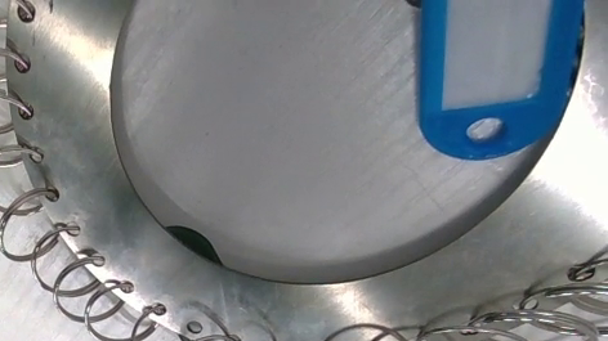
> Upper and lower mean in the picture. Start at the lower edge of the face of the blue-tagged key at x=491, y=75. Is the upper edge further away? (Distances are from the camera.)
no
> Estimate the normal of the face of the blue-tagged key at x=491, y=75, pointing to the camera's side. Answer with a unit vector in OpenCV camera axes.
x=0.00, y=0.30, z=-0.95
